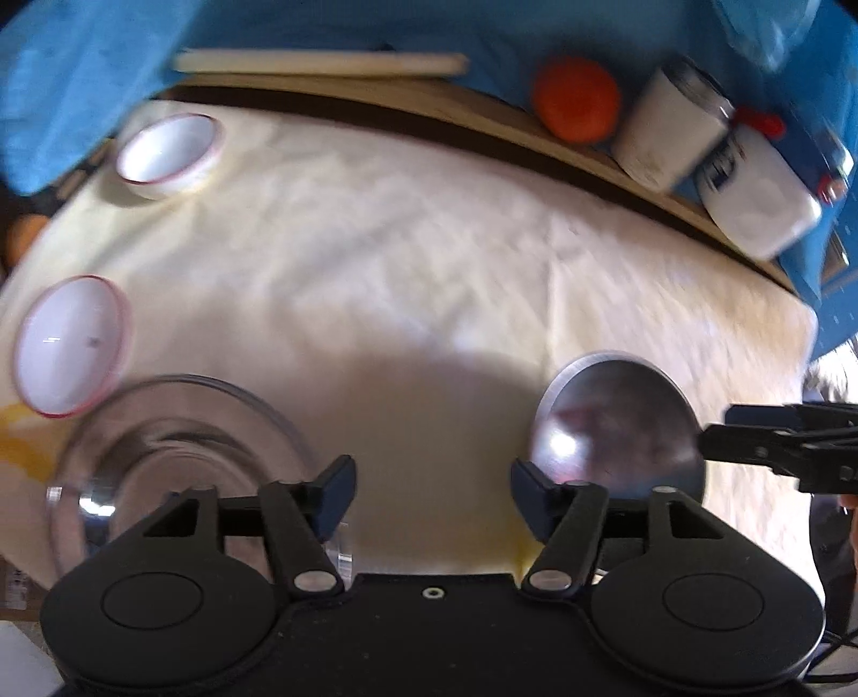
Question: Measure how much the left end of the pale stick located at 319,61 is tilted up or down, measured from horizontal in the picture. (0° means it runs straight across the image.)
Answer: 1° up

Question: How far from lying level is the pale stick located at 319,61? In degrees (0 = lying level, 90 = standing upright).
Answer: 1°

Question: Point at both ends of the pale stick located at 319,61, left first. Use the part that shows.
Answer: 173,73 and 465,77

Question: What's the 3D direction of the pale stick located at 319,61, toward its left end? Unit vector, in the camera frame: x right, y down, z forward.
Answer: (-0.98, -0.07, -0.18)

